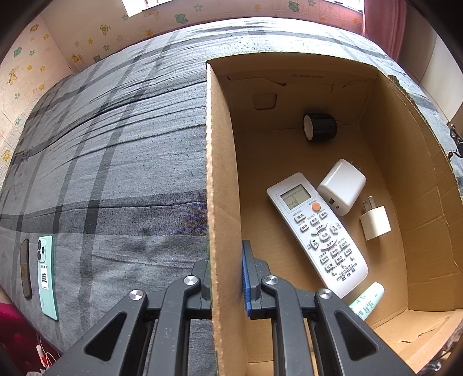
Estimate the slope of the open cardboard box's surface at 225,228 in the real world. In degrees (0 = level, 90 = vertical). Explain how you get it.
Normal (right, down, forward): (0.93, -0.22, -0.29)
Up: (-0.09, -0.44, -0.89)
Result: 74°
